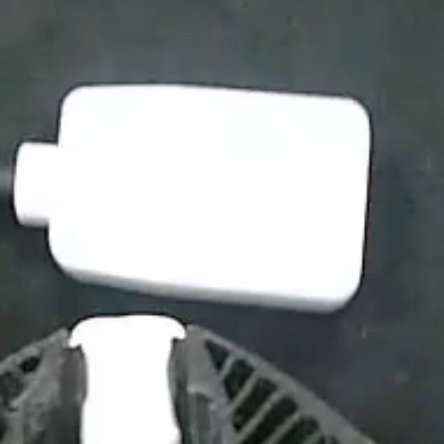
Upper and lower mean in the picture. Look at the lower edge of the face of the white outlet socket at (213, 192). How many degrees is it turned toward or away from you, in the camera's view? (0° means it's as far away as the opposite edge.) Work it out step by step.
Normal (right, down, forward): [-0.06, -0.16, -0.99]
Result: toward by 11°
